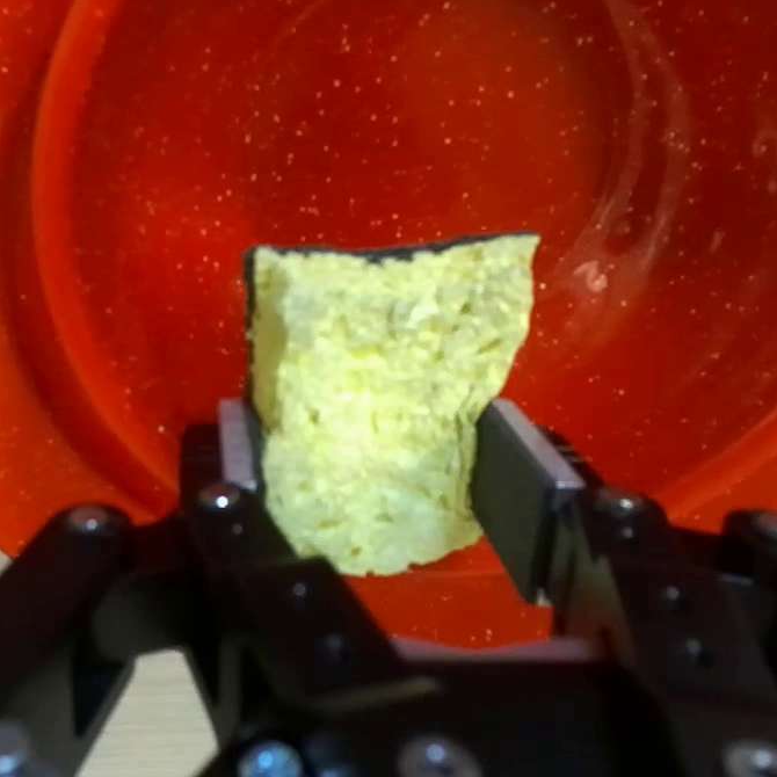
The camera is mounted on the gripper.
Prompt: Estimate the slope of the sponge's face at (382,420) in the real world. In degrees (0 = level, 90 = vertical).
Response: 16 deg.

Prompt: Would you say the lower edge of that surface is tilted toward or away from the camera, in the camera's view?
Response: Away from the camera.

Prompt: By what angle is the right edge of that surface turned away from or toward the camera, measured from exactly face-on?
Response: Away from the camera by 21 deg.

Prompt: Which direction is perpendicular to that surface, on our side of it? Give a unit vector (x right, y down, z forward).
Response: [0.33, 0.34, -0.88]

